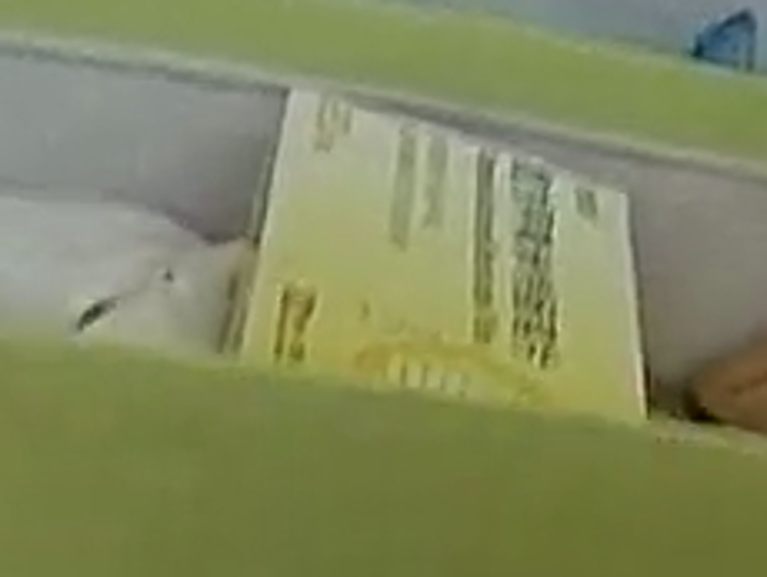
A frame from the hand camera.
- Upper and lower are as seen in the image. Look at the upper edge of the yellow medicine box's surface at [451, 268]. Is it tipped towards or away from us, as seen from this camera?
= away from us
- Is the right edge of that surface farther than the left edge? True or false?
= true
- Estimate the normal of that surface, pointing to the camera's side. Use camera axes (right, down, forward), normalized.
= [0.31, -0.82, -0.48]
